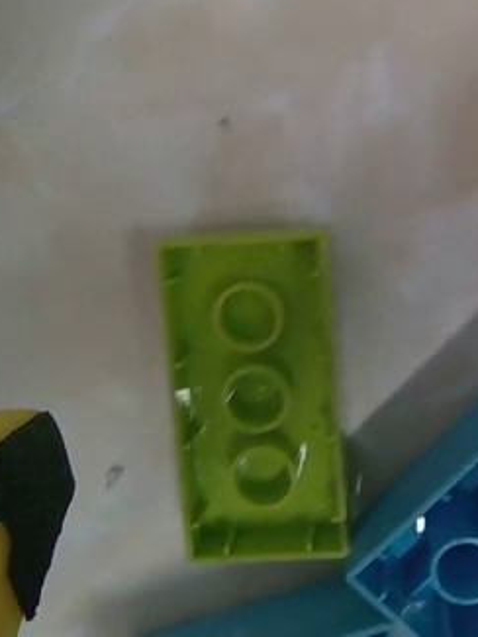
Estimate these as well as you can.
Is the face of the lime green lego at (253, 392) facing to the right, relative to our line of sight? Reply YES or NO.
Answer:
NO
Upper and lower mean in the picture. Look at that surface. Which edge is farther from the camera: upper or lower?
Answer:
Lower.
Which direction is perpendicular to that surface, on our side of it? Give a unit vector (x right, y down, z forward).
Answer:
[-0.22, 0.30, -0.93]
